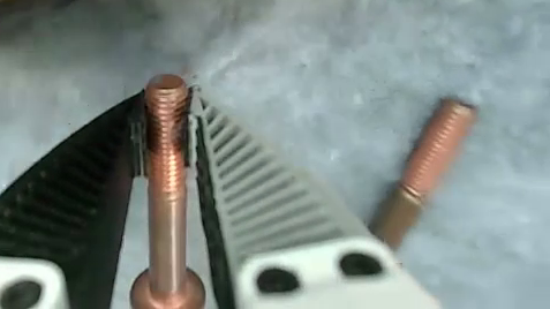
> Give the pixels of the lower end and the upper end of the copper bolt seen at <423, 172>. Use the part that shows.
<384, 242> and <463, 101>
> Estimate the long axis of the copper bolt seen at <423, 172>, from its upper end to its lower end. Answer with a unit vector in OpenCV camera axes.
x=-0.29, y=0.73, z=0.62
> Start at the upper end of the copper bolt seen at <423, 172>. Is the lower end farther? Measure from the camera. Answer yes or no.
Yes
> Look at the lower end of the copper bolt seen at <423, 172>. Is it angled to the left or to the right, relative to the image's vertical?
To the left
